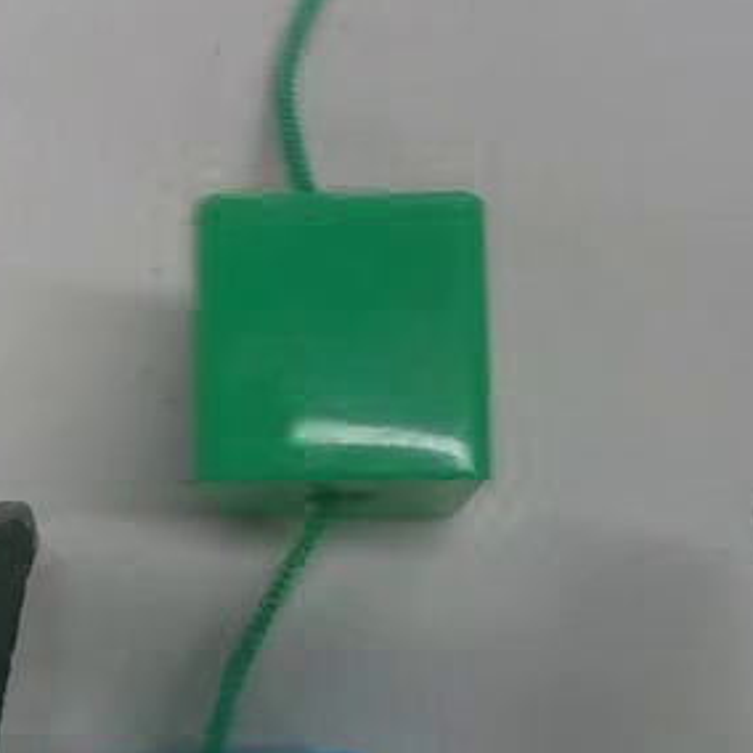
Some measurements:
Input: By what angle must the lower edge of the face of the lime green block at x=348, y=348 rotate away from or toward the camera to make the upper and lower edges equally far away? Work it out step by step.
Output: Normal (right, down, forward): (0.05, -0.20, -0.98)
Result: turn it away from the camera by 13 degrees
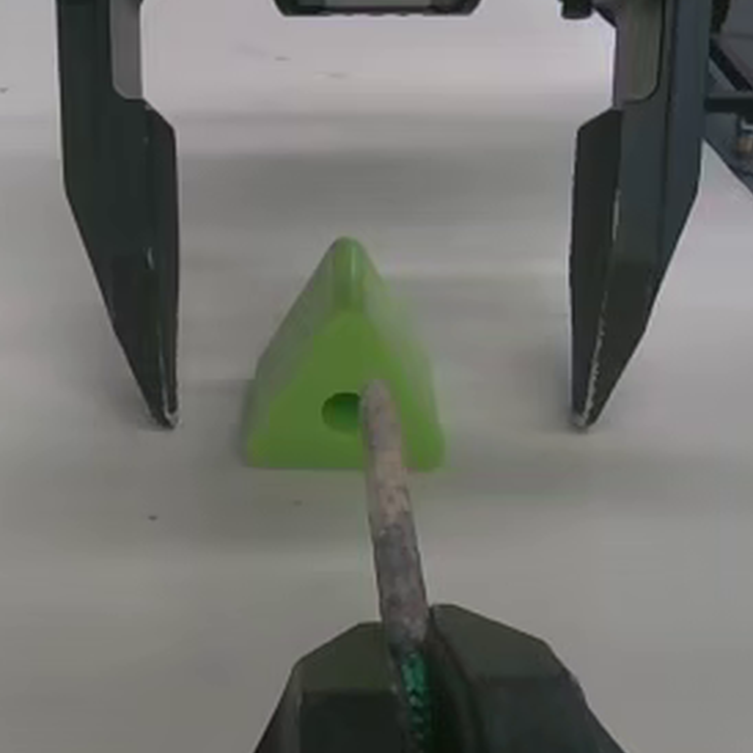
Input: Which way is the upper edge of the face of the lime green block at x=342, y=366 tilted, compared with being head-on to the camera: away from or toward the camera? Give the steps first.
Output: Normal (right, down, forward): (0.00, 0.38, -0.93)
Result: toward the camera
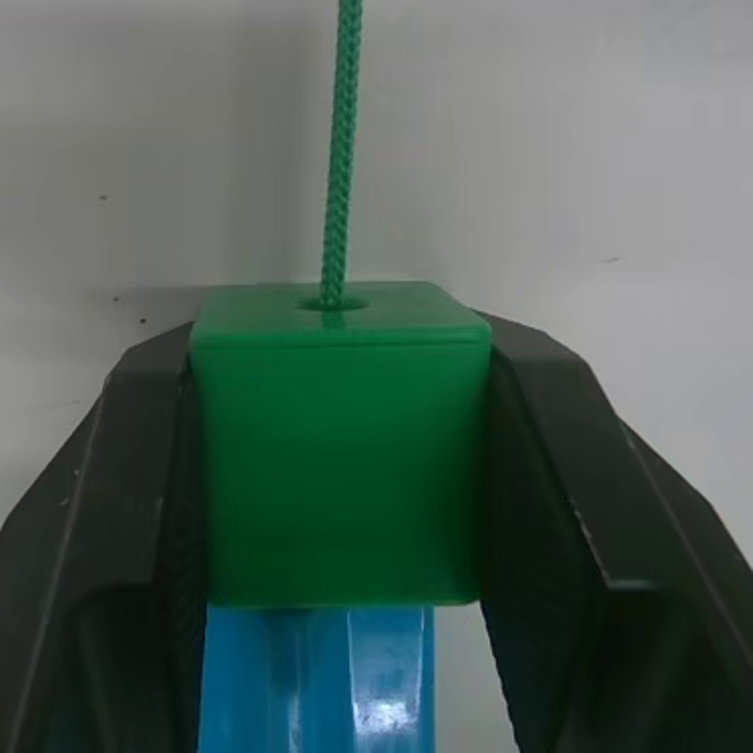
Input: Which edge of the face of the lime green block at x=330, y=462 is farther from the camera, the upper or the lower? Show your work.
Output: Normal (right, down, forward): (0.08, 0.37, -0.93)
Result: the lower edge
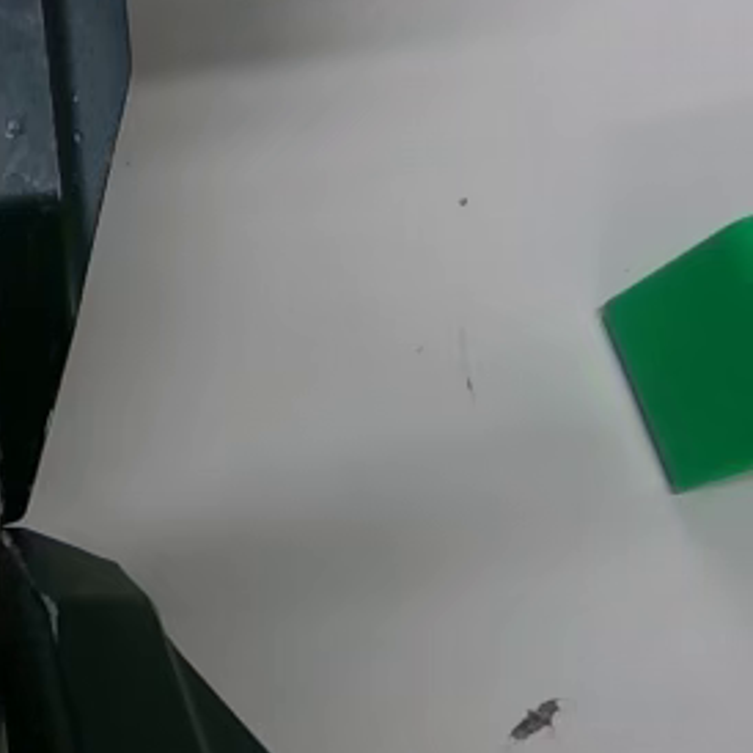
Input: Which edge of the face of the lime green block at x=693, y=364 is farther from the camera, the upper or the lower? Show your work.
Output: Normal (right, down, forward): (-0.84, 0.21, -0.50)
Result: the lower edge
